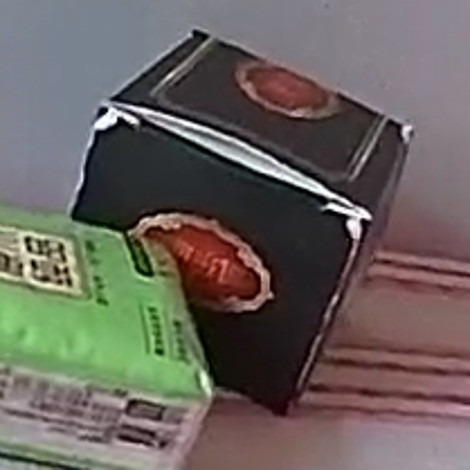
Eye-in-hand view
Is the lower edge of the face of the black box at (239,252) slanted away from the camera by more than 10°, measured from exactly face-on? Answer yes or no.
yes
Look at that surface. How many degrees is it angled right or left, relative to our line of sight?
13° left
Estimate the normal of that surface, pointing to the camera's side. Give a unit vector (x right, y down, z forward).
[-0.21, 0.32, -0.92]
